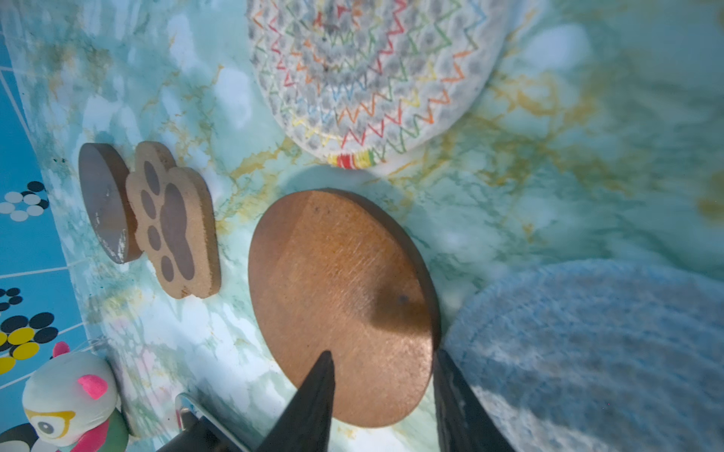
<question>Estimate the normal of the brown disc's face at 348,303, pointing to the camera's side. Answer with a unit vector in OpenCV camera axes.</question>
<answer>x=-0.54, y=0.21, z=-0.82</answer>
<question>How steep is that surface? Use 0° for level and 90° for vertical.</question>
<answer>1°.</answer>
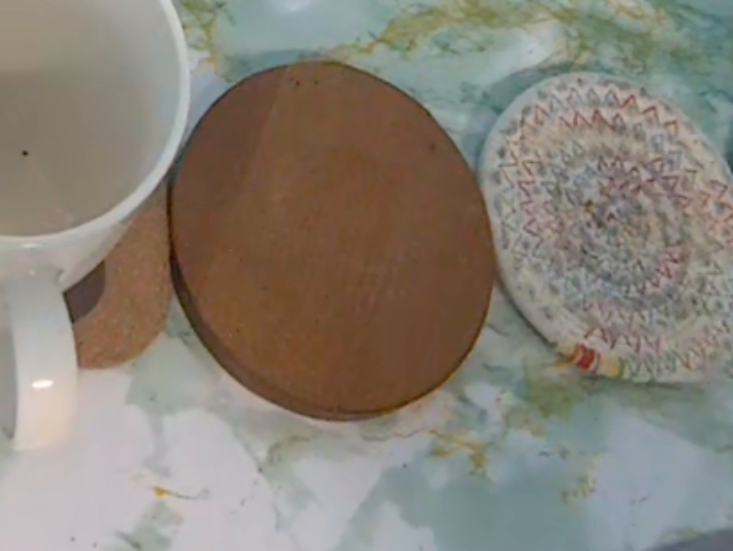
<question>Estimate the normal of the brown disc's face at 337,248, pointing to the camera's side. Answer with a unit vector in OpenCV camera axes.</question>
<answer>x=0.38, y=-0.30, z=-0.87</answer>
